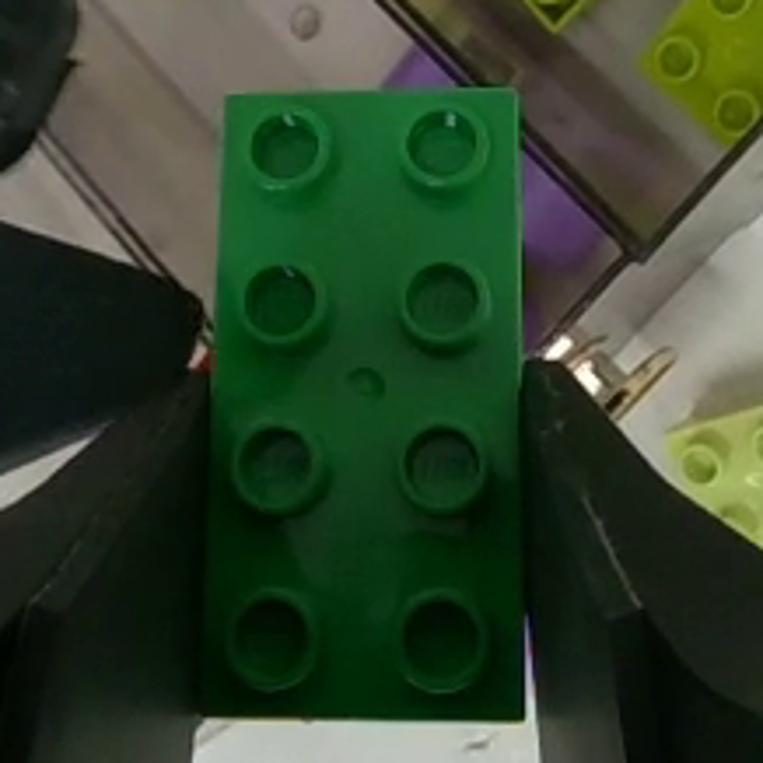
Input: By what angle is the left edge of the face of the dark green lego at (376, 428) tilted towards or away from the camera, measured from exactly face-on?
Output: 3 degrees away from the camera
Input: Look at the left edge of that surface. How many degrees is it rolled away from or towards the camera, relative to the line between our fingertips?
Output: 1 degree away from the camera
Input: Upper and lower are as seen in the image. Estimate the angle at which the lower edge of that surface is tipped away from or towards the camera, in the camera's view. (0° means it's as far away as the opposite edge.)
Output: 5 degrees towards the camera
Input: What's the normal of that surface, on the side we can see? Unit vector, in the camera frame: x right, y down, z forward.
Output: [-0.05, -0.11, -0.99]
